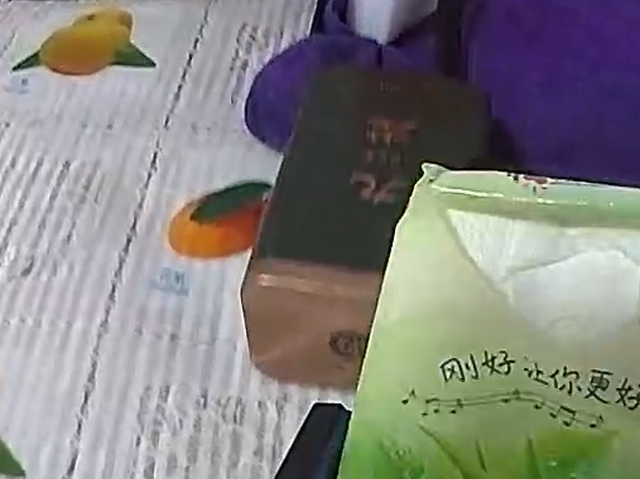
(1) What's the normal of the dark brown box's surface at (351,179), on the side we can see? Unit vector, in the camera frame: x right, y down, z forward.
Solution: x=-0.04, y=-0.65, z=-0.75
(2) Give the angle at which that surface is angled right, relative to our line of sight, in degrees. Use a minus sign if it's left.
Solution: 0
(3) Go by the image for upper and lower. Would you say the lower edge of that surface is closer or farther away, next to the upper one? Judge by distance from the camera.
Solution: closer
